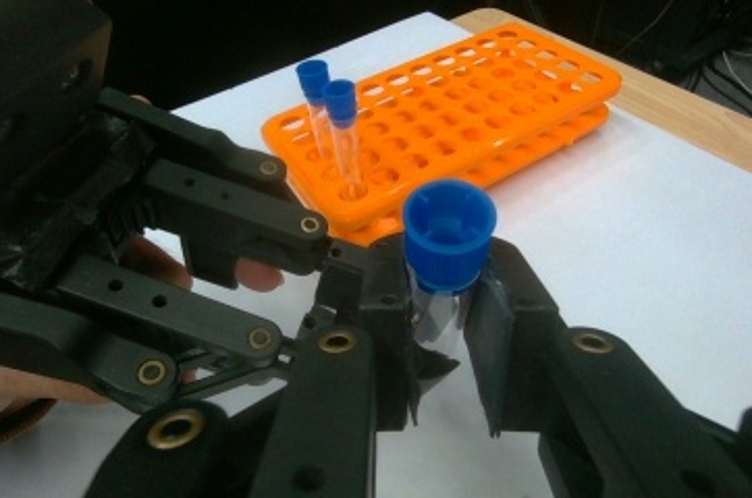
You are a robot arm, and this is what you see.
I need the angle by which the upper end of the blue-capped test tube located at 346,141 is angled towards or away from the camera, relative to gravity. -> 4° towards the camera
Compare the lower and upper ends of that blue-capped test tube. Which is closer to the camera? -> the upper end
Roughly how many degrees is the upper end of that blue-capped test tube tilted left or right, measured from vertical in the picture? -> 9° left
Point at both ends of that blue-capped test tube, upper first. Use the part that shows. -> 336,79 and 355,198
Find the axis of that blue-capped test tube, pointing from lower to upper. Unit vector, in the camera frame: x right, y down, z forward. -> x=-0.07, y=-0.59, z=-0.81
